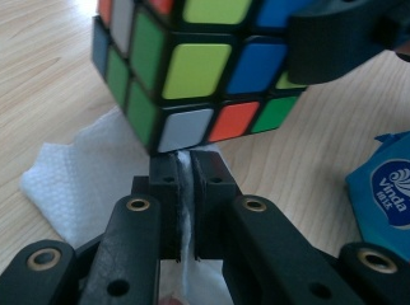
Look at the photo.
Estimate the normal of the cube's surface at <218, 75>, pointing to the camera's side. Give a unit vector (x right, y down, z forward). (0.48, 0.71, -0.52)
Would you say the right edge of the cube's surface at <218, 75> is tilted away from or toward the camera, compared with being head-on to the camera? Away from the camera.
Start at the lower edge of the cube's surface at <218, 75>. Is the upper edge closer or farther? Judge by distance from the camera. Closer.
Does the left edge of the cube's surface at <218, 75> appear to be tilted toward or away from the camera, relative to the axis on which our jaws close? Toward the camera.
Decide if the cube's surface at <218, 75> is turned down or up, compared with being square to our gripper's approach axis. Down.
